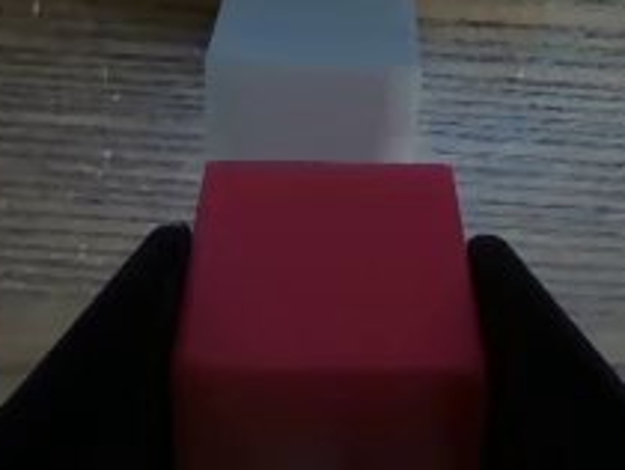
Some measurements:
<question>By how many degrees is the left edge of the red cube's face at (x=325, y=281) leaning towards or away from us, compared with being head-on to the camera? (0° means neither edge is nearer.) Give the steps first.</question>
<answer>Normal (right, down, forward): [0.02, -0.68, -0.74]
Result: 2° towards us</answer>
